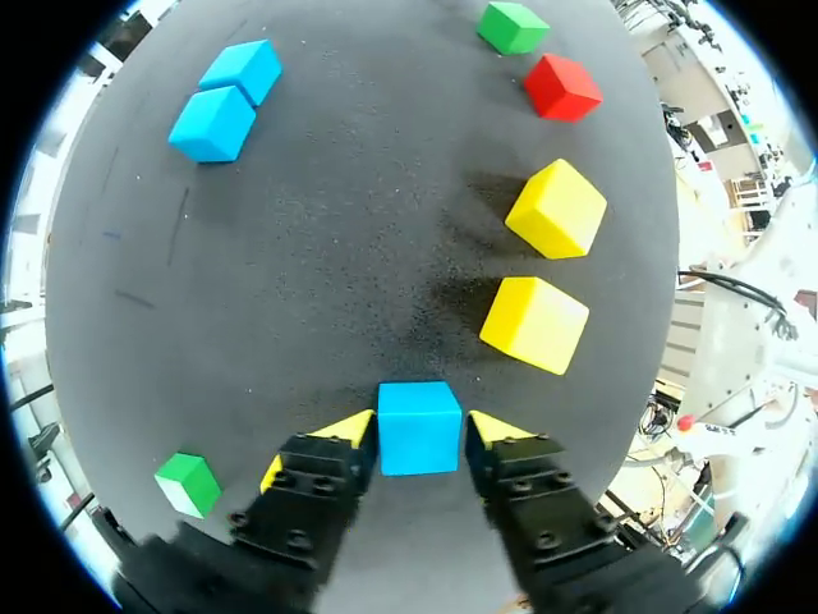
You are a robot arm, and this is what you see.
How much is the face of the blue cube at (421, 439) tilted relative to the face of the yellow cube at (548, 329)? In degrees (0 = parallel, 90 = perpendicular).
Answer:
3 degrees
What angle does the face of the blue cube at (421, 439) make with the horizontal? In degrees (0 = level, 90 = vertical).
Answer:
3 degrees
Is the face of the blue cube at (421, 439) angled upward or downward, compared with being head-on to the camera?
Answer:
Downward
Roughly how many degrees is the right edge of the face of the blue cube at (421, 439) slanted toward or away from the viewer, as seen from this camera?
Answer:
Away from the viewer by 5 degrees
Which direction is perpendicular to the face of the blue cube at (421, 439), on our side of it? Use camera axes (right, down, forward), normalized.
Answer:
(0.03, 0.07, -1.00)
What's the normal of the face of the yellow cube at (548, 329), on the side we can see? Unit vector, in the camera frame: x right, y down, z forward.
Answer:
(0.08, 0.07, -0.99)
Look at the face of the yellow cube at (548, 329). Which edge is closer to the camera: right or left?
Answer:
The left edge
